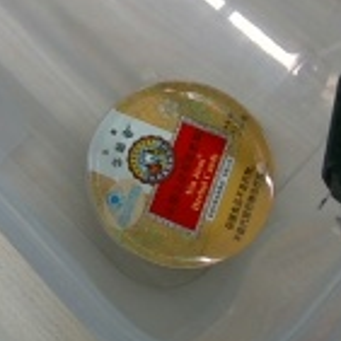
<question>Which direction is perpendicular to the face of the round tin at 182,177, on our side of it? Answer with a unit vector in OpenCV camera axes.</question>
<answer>x=0.11, y=-0.10, z=-0.99</answer>
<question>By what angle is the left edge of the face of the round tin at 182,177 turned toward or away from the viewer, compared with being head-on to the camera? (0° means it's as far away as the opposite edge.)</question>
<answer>7 deg toward</answer>
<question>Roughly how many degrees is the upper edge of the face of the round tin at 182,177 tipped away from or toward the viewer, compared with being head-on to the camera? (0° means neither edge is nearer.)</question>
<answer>5 deg away</answer>
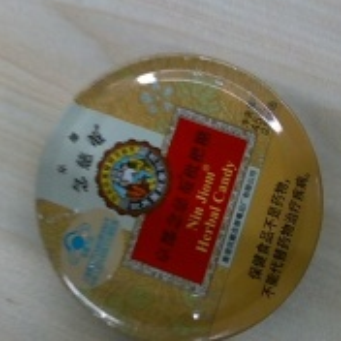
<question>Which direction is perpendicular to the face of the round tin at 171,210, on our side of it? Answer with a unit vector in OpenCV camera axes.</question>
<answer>x=0.09, y=0.00, z=-1.00</answer>
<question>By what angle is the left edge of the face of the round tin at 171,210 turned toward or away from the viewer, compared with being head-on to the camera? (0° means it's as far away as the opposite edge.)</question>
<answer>5 deg toward</answer>
